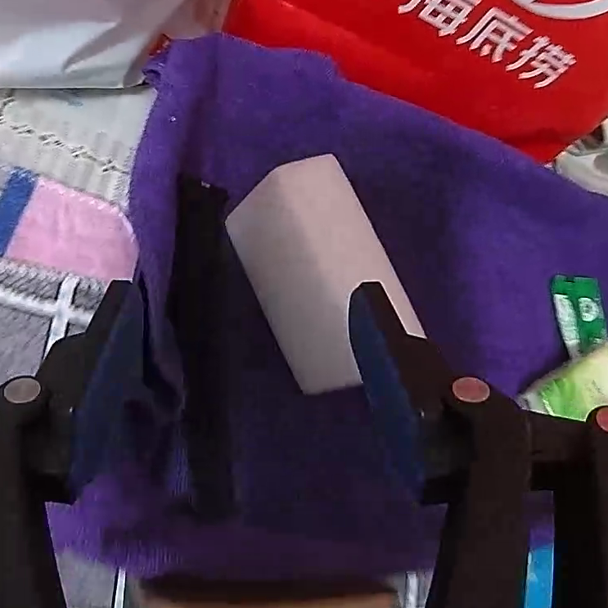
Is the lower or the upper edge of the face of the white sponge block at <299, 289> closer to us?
Upper.

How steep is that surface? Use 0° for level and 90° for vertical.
87 degrees.

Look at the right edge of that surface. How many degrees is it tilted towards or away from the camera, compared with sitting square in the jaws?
57 degrees towards.

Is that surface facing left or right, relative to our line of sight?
Left.

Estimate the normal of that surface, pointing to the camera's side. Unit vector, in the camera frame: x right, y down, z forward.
x=-0.77, y=0.33, z=-0.54

